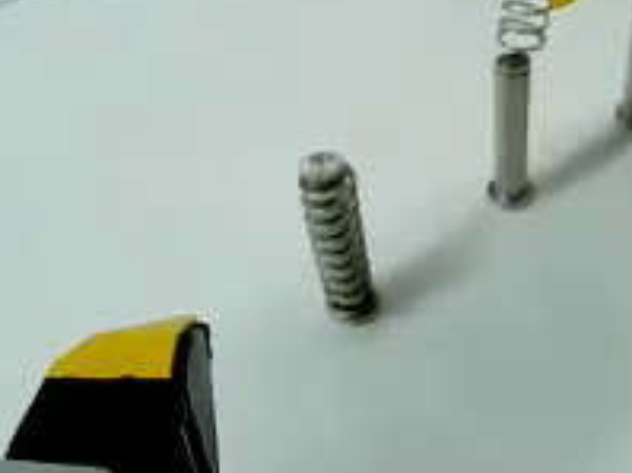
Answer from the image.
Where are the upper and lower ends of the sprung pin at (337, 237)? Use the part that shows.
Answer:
(321, 152) and (357, 322)
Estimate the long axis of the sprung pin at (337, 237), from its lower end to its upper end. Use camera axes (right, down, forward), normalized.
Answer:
x=-0.15, y=-0.69, z=-0.70
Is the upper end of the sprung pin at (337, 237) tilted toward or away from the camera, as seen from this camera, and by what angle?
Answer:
Toward the camera by 46 degrees.
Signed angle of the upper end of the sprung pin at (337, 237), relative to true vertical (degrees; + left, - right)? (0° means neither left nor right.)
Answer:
0
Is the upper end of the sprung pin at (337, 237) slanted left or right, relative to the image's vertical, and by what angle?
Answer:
Left by 12 degrees.
